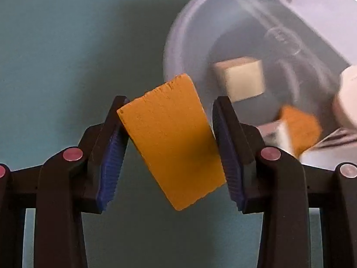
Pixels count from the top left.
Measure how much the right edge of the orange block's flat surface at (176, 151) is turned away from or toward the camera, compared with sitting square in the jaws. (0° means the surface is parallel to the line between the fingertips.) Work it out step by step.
Normal (right, down, forward): [0.31, 0.45, -0.84]
Line between the fingertips: [1.00, 0.00, 0.03]
Result: Away from the camera by 16°.
